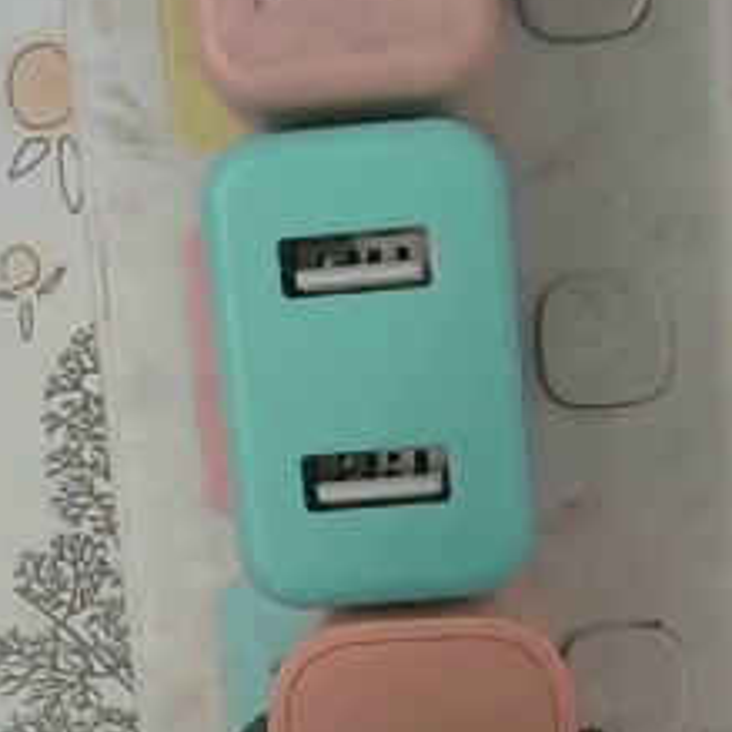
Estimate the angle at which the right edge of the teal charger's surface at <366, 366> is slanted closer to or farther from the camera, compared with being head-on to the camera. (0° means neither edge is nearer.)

Closer to the camera by 4°.

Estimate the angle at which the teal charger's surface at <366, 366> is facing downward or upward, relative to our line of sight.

Upward by 1°.

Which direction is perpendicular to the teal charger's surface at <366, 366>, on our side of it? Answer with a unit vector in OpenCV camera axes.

x=-0.07, y=-0.02, z=-1.00

